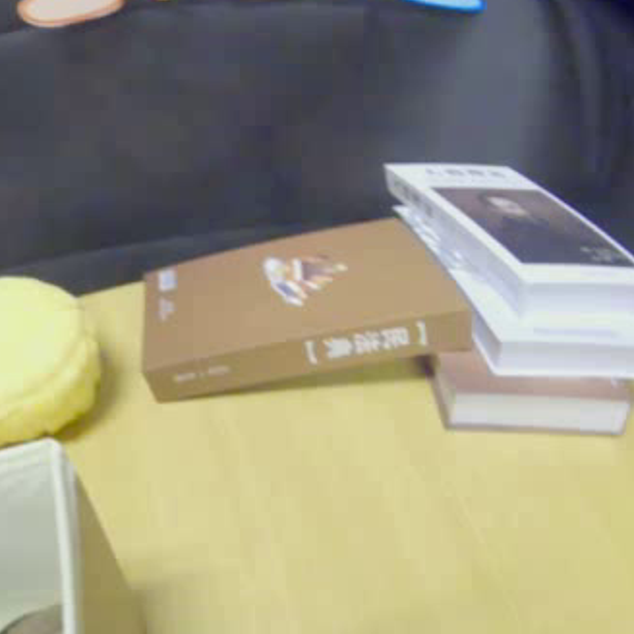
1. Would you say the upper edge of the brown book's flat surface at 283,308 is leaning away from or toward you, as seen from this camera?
away from me
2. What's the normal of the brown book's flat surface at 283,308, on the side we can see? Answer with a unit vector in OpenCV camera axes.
[-0.18, -0.79, -0.59]
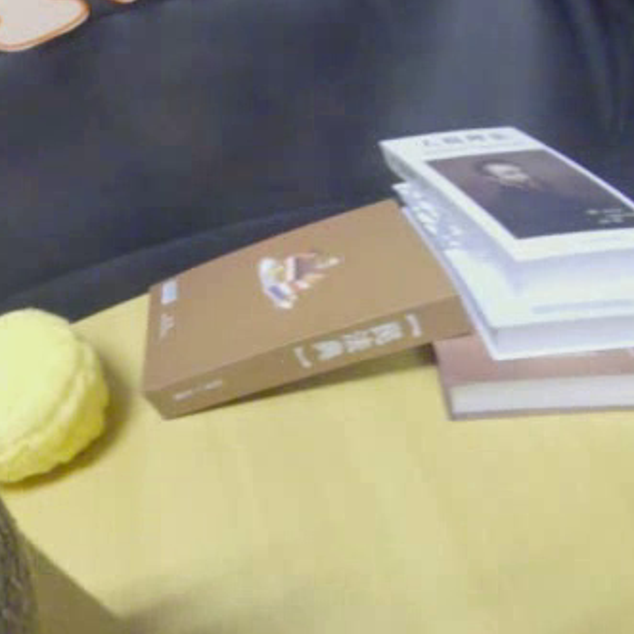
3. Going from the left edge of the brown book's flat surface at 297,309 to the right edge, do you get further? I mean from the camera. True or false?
false
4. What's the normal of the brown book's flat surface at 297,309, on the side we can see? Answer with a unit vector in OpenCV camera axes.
[-0.35, -0.71, -0.61]
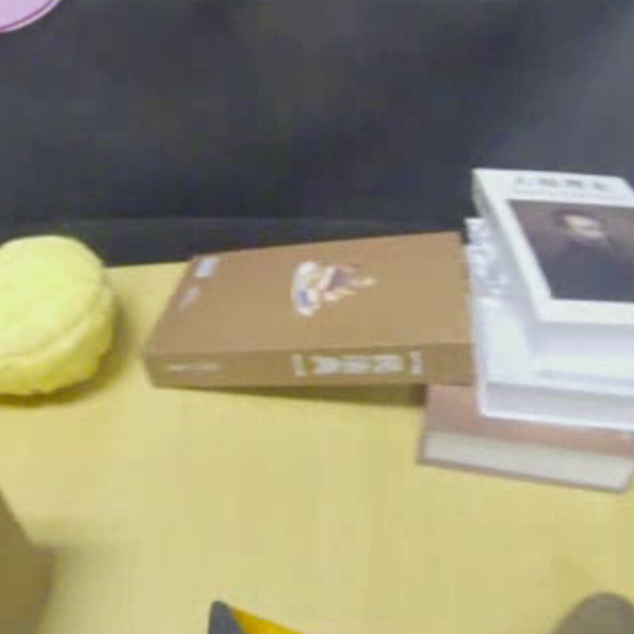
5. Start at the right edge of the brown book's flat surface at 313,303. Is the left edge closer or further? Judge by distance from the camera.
further
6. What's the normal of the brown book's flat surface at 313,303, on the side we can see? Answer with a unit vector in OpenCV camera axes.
[-0.18, -0.80, -0.57]
